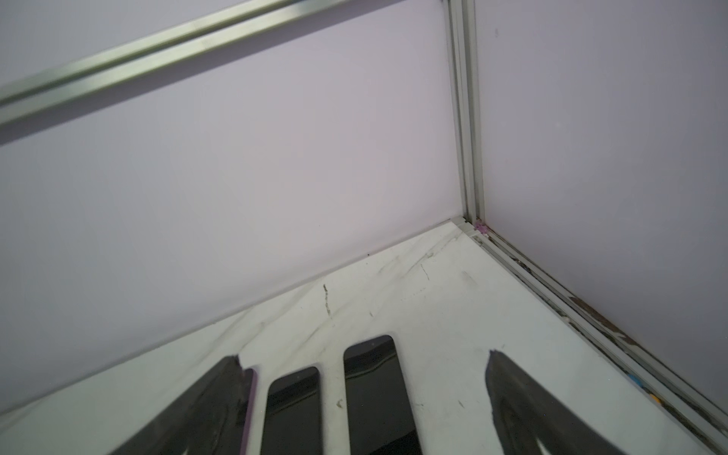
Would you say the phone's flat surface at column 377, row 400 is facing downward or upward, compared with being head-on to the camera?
upward
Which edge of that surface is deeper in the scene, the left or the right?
the left edge
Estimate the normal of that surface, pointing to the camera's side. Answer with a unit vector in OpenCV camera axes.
[-0.28, -0.78, -0.56]
